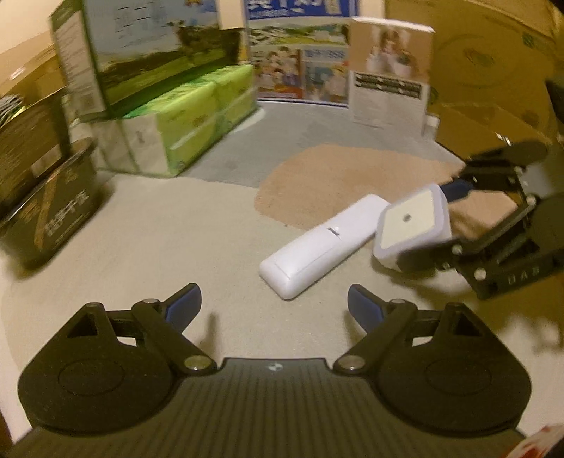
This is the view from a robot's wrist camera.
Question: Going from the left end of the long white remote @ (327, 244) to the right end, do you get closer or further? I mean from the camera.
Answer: Further

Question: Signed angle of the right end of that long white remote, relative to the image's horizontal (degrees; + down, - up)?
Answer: -37

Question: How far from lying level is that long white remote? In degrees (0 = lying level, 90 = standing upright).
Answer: 2°

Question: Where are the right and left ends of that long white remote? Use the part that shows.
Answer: (385, 199) and (268, 287)

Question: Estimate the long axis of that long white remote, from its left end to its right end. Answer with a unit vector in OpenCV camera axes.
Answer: x=0.76, y=-0.47, z=0.45

